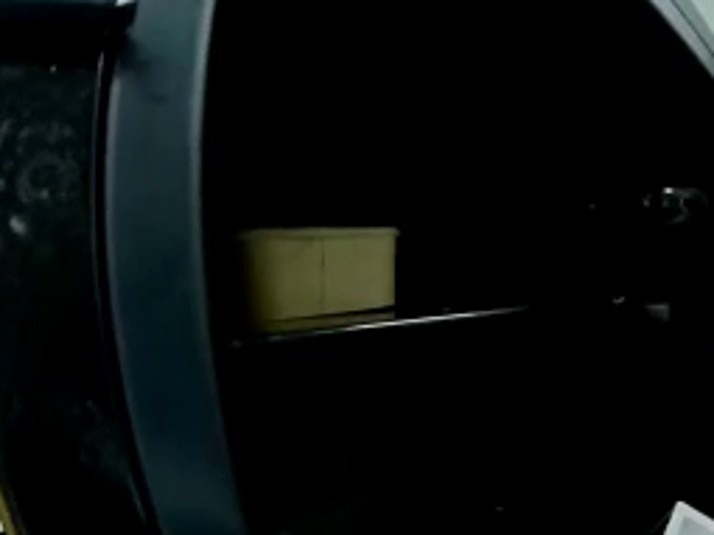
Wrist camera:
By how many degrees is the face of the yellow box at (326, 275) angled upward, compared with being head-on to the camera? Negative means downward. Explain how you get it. Normal (right, down, forward): [0.45, 0.06, -0.89]
Result: -4
